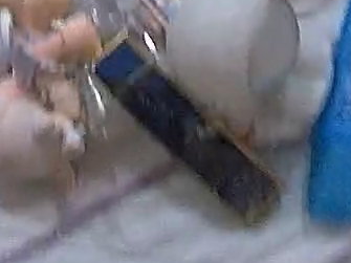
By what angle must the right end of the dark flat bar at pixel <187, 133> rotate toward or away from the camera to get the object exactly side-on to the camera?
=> Turn it 4° toward the camera.
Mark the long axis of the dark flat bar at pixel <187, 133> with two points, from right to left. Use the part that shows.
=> <271, 209> and <107, 52>
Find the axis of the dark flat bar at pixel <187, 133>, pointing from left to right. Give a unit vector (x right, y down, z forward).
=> x=0.69, y=0.72, z=0.05
